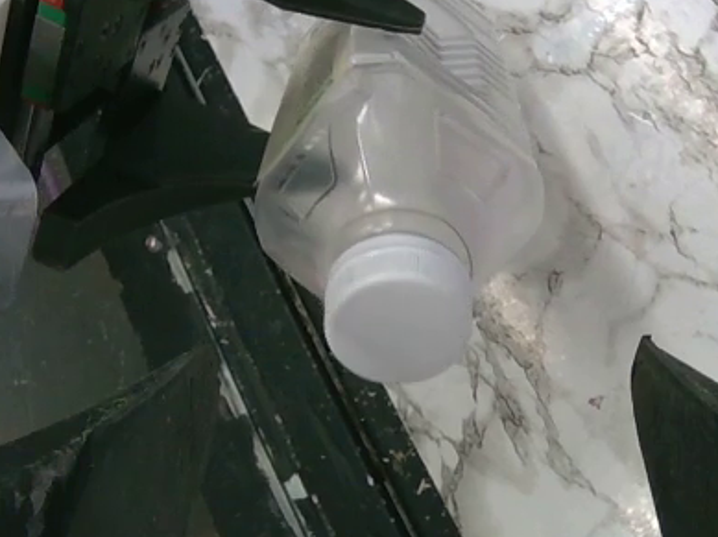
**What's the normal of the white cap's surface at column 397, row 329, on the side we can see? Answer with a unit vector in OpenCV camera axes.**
x=-0.01, y=0.53, z=-0.85

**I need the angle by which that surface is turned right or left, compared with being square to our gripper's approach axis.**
6° right

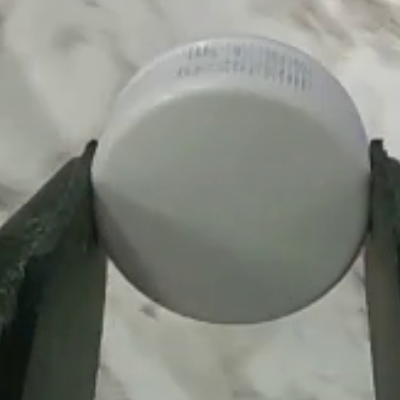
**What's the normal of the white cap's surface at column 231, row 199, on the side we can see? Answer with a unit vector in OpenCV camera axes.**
x=-0.04, y=0.53, z=-0.85

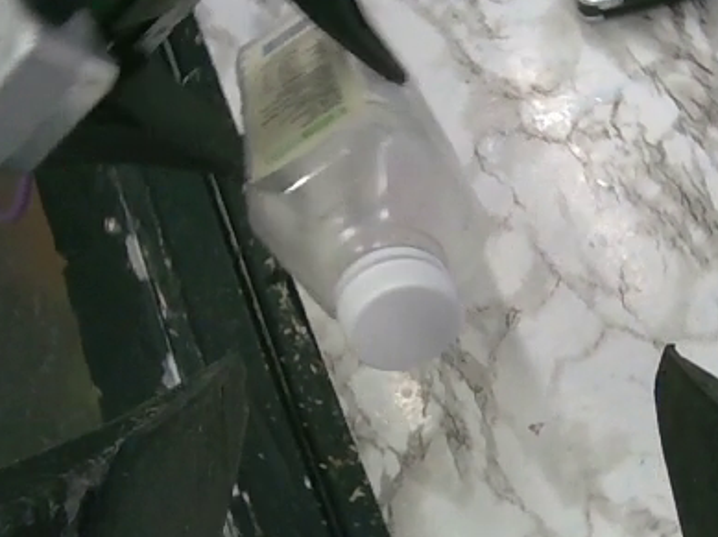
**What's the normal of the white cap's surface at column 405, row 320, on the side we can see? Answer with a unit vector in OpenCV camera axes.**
x=0.23, y=0.52, z=-0.82

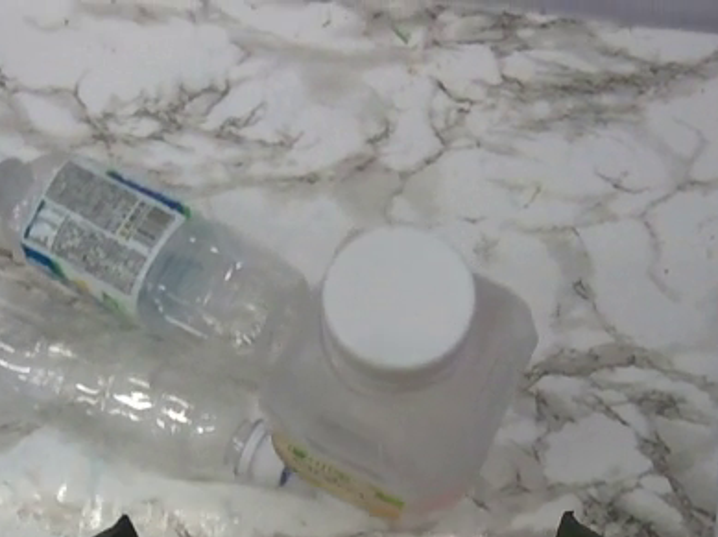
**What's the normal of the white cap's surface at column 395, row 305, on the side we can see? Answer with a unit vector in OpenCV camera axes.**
x=-0.01, y=-0.41, z=-0.91

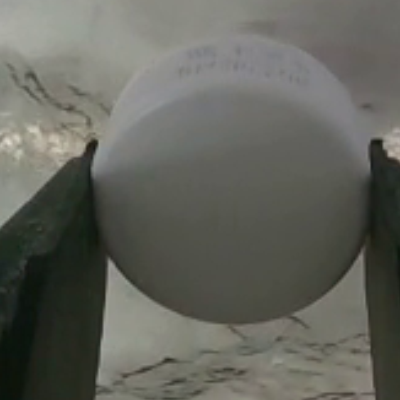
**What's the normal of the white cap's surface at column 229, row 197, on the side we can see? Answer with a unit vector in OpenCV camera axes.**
x=-0.05, y=0.33, z=-0.94

